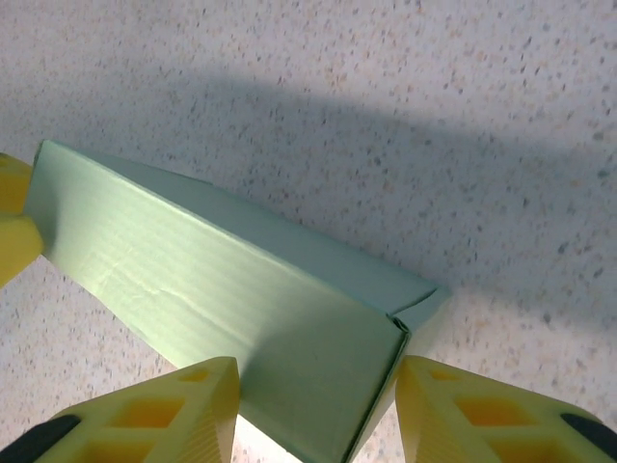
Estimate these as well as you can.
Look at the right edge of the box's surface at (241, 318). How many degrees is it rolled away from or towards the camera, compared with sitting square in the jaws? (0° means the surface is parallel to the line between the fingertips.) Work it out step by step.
Normal (right, down, forward): x=-0.45, y=-0.03, z=-0.89
Line between the fingertips: x=1.00, y=-0.01, z=-0.01
Result: 26 deg towards.
